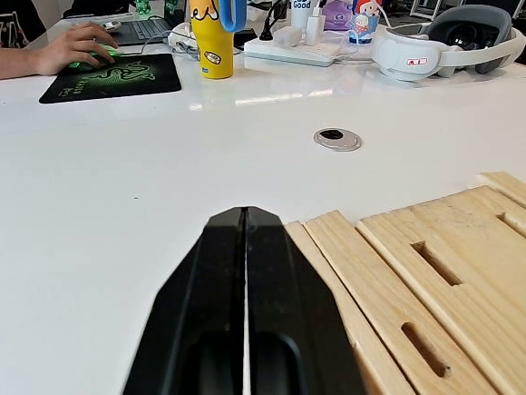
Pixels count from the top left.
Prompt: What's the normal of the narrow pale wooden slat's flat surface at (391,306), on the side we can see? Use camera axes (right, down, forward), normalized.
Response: x=0.07, y=-0.77, z=-0.63

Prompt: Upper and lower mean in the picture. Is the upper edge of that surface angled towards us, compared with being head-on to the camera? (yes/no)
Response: no

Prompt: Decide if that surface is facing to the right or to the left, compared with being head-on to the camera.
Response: to the right

